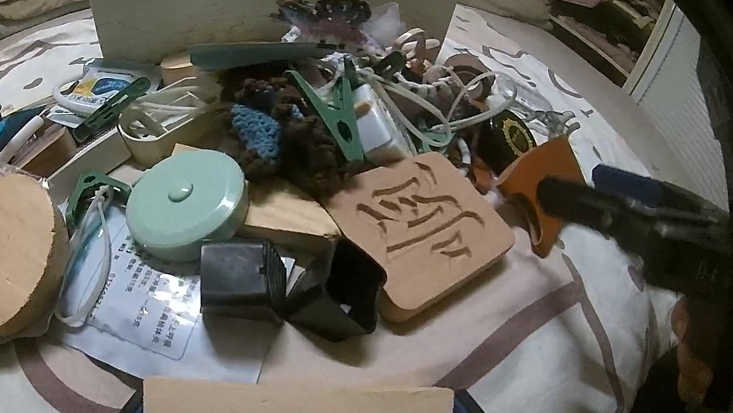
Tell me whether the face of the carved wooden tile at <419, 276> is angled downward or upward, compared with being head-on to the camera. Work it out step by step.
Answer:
Normal (right, down, forward): [0.19, -0.64, -0.75]
Result: upward
